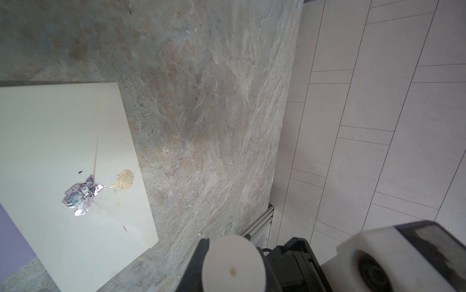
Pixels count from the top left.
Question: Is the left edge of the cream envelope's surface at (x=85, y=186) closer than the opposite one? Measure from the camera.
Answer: Yes

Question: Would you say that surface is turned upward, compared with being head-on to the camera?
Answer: No

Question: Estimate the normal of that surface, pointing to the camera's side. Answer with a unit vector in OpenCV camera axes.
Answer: (0.80, 0.19, -0.57)

